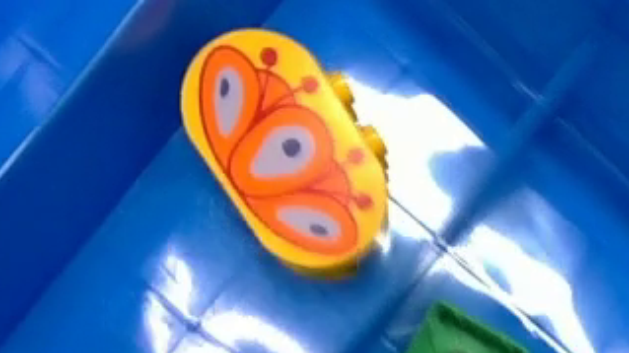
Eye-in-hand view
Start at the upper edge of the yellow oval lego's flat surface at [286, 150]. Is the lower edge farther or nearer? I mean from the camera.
nearer
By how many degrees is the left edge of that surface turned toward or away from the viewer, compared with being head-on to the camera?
7 degrees away
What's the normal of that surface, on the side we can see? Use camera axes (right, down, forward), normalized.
(-0.09, -0.23, -0.97)
